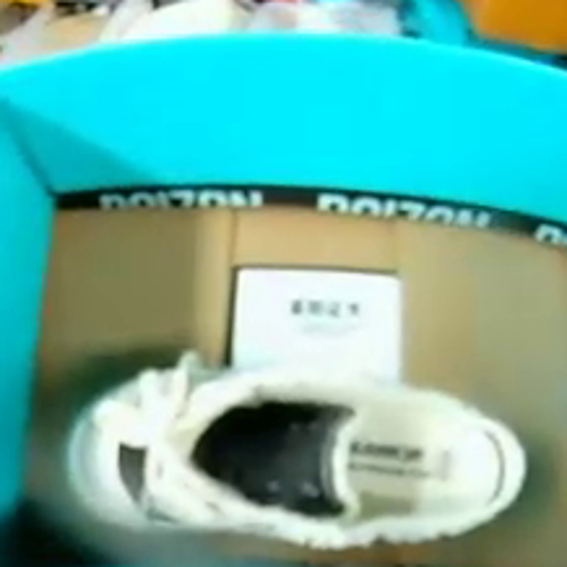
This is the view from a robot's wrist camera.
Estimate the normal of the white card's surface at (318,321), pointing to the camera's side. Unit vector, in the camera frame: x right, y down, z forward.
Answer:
(-0.05, -0.37, -0.93)
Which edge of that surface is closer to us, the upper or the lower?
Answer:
lower
